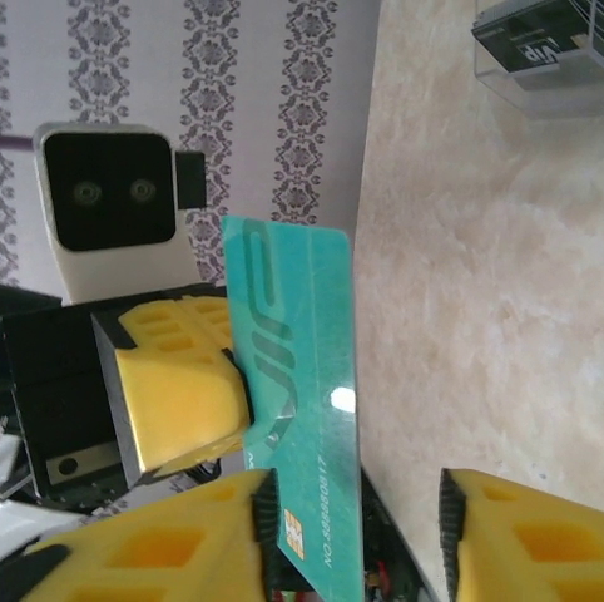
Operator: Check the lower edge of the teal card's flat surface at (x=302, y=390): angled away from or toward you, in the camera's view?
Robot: away from me
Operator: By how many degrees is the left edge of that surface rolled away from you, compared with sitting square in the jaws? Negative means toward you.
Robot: 52
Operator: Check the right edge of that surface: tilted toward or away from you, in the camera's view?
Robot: toward me
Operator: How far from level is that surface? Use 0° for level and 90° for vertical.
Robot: 22°
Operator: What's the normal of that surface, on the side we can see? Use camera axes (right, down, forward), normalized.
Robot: (-0.85, 0.19, -0.49)
